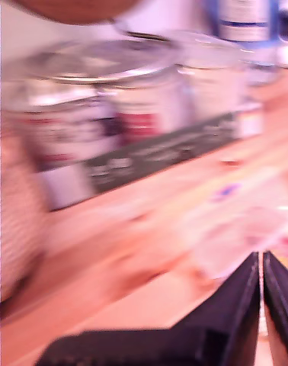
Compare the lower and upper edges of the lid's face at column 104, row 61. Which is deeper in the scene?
Upper.
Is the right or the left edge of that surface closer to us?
Right.
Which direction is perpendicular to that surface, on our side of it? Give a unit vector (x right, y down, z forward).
x=-0.19, y=-0.81, z=-0.55
